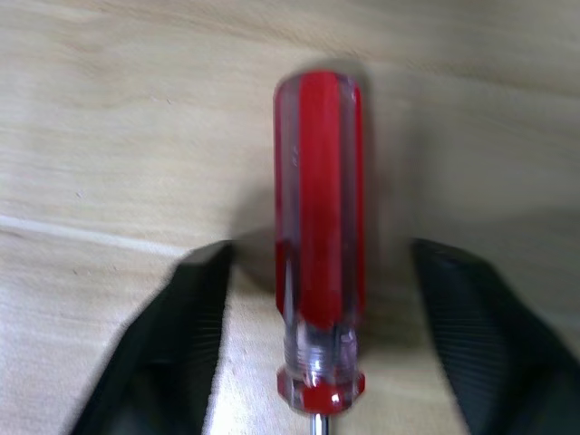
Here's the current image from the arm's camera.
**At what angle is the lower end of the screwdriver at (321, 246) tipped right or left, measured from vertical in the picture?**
0°.

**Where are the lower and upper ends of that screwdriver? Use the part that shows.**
(320, 434) and (321, 70)

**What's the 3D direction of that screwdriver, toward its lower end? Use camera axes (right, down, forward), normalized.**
[0.00, 1.00, 0.01]

